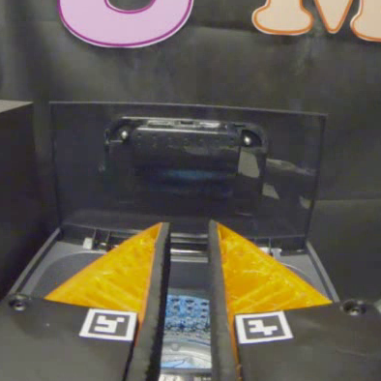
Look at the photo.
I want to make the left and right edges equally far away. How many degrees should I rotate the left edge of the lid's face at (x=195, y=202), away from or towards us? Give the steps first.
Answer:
Normal (right, down, forward): (-0.04, 0.46, -0.89)
Result: Turn it 2 deg towards us.
